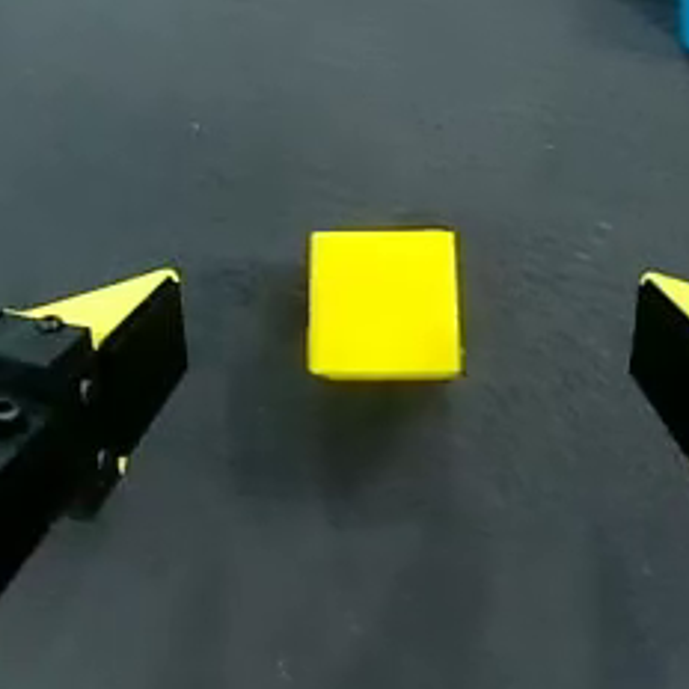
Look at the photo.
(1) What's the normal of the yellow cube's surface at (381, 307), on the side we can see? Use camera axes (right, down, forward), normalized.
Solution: (-0.10, -0.10, -0.99)
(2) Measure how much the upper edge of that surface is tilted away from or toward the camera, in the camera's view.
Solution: 9 degrees away
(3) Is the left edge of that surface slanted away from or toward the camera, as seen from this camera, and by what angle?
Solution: 3 degrees away
